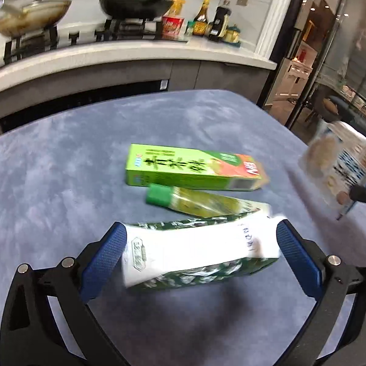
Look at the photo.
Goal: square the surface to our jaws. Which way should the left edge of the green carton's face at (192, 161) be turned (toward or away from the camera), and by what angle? turn it away from the camera by 11°
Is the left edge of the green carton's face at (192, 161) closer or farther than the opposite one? closer
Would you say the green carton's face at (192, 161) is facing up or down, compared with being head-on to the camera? up
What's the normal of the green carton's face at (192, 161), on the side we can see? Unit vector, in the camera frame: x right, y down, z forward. (0.14, -0.60, -0.79)
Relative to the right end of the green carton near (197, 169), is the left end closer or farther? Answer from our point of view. closer
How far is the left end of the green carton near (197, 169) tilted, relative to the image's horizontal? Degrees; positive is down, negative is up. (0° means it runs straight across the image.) -6
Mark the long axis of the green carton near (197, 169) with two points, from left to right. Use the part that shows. (126, 161) and (268, 176)
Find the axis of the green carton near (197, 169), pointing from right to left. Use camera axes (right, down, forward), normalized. (-0.99, -0.09, -0.13)
